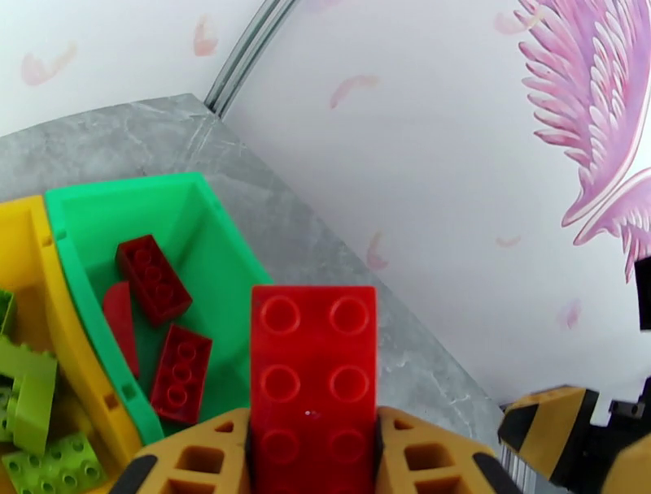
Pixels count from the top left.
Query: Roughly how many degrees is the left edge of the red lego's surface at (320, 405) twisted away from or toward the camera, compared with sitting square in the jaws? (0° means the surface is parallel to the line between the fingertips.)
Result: 2° away
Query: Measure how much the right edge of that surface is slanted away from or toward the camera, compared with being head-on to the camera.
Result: 0°
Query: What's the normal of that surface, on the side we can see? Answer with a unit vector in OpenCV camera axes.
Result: (0.01, -0.23, -0.97)
